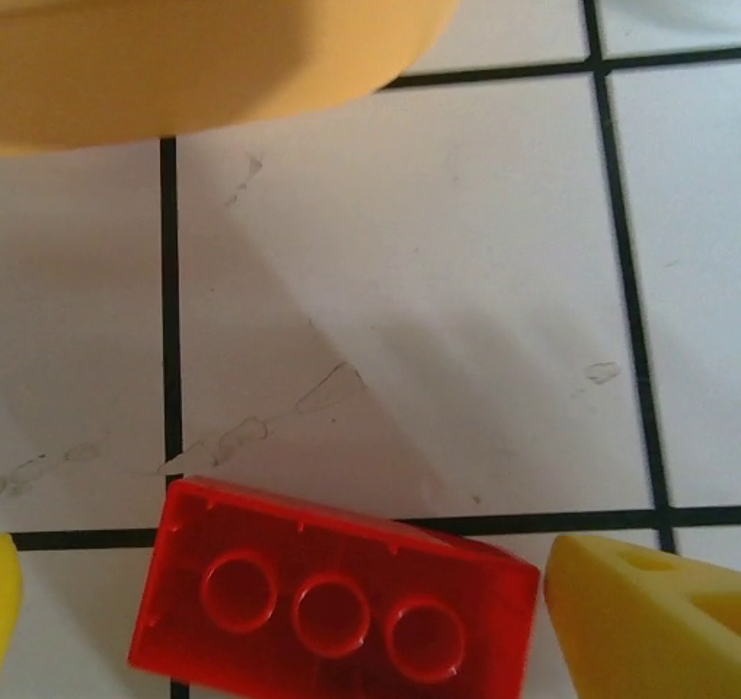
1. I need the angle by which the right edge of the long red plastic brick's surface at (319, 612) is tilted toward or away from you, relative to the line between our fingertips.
3 degrees toward me
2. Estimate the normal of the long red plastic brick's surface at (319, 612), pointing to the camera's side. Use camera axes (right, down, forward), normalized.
[0.11, -0.15, -0.98]
